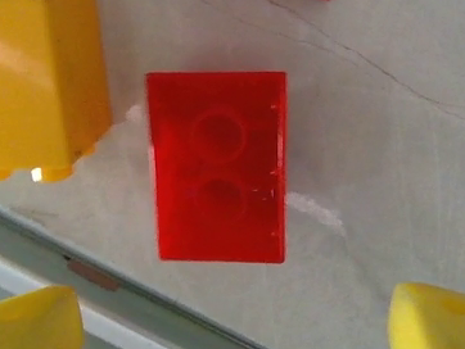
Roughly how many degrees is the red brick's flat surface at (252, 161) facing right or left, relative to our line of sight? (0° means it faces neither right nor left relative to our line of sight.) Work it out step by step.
Normal (right, down, forward): [-0.10, 0.37, -0.92]
Result: Left by 4 degrees.
